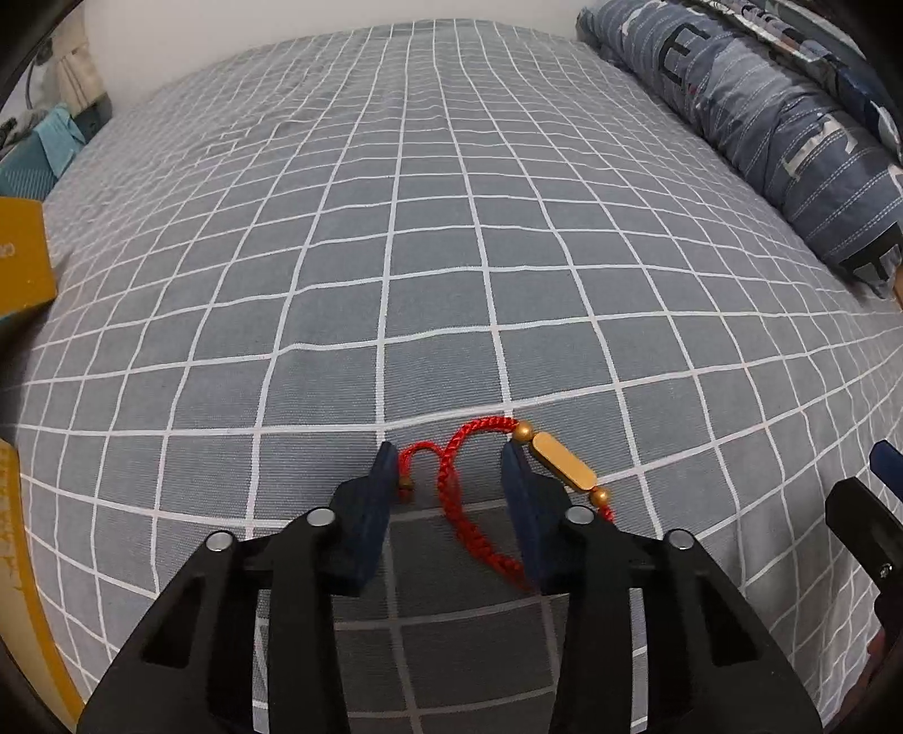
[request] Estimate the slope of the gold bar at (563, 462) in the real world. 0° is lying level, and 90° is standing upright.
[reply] 1°
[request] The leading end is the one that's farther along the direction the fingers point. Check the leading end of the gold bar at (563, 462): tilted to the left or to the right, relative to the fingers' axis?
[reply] left
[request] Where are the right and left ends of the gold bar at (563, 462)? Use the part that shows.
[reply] (593, 488) and (532, 437)
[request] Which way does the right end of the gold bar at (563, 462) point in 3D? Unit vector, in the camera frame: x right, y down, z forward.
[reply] (0.73, 0.61, -0.31)
